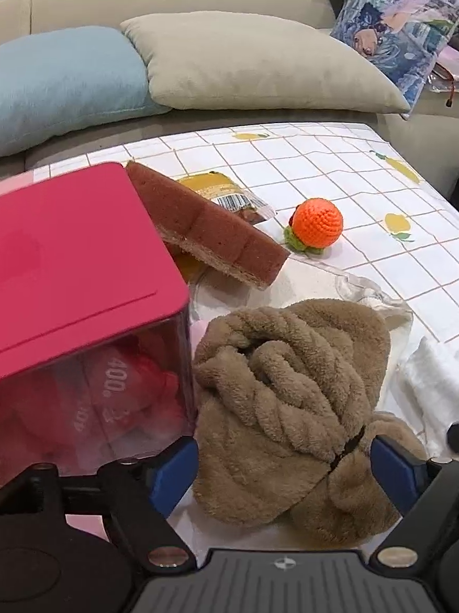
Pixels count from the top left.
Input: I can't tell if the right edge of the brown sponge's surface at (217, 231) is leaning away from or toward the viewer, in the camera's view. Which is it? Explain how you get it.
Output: Normal (right, down, forward): (0.18, 0.33, -0.93)
Result: Away
